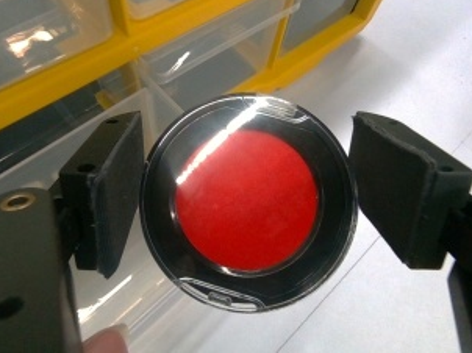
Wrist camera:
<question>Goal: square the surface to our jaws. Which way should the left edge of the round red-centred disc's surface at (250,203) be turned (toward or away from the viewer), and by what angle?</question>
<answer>Turn it away from the viewer by 1°</answer>
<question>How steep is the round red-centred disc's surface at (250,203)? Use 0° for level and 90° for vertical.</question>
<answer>19°</answer>
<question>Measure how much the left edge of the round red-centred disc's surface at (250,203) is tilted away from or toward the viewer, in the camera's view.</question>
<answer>Toward by 5°</answer>
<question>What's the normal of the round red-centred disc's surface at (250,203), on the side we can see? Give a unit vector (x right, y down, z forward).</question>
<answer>[0.04, -0.15, -0.99]</answer>
